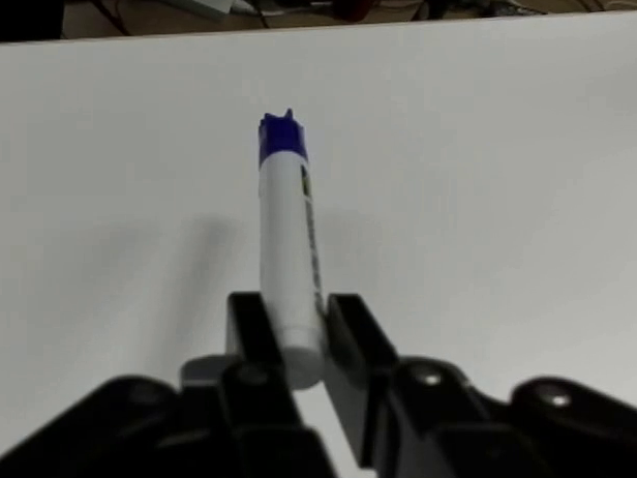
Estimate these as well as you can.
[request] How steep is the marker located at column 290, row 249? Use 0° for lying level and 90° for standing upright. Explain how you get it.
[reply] Ends: upper column 278, row 111; lower column 302, row 388
Axis, lower to upper (right, down, forward): x=-0.08, y=-0.59, z=0.80
Up: x=0.36, y=-0.50, z=-0.79
Result: 21°
